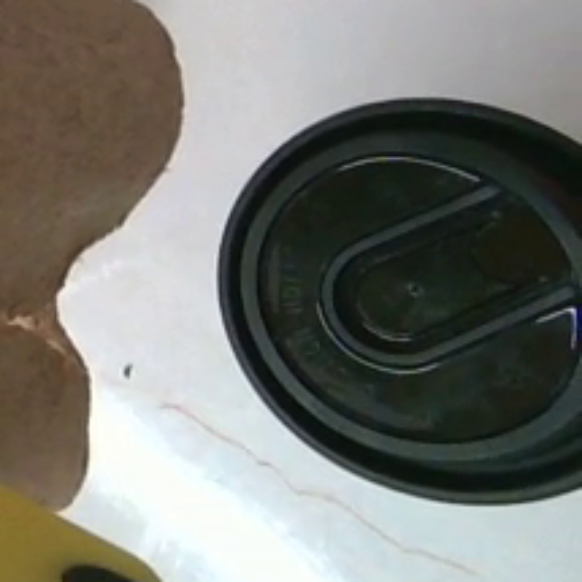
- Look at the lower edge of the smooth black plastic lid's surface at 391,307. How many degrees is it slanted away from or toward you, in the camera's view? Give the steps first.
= Normal (right, down, forward): x=-0.30, y=-0.01, z=-0.95
Result: 0 degrees.
